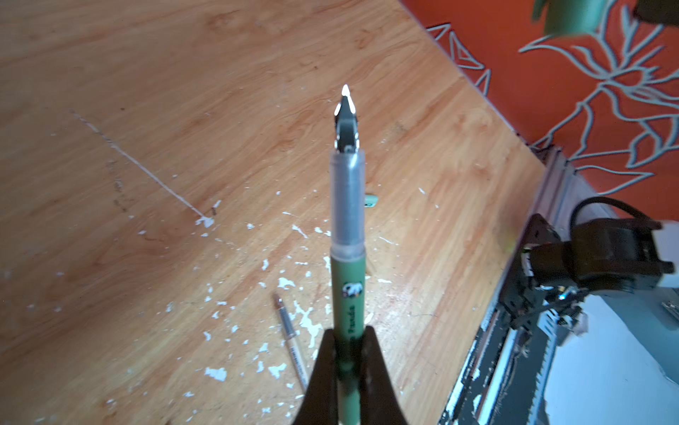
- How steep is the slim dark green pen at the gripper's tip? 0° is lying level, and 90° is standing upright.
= 29 degrees
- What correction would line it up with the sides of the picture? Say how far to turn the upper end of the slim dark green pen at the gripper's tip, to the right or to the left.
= 0 degrees
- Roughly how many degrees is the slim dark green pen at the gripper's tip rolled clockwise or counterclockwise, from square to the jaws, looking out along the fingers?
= 1 degree CCW
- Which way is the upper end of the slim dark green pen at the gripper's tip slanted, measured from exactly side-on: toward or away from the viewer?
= Toward
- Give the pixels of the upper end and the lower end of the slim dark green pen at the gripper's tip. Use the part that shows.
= (347, 84) and (350, 424)
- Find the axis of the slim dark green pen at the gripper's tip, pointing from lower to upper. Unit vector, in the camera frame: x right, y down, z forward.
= (-0.02, -0.97, -0.25)
